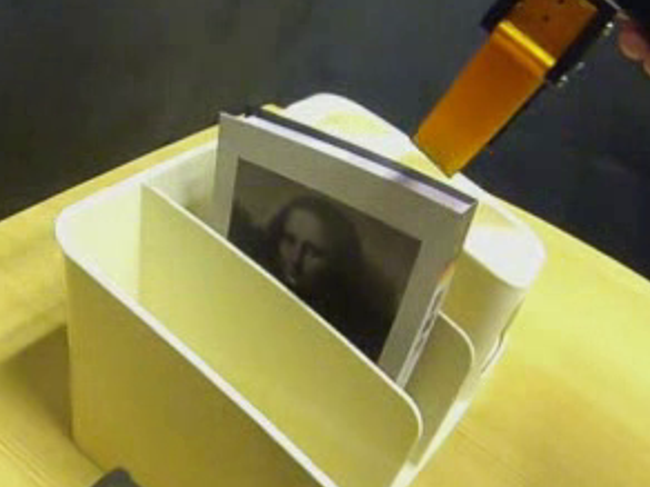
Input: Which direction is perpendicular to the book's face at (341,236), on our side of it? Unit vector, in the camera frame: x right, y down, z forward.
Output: (-0.53, 0.28, -0.80)
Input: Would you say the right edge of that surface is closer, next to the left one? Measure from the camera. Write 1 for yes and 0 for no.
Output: 1
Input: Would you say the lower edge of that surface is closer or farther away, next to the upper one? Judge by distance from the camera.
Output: Farther away.
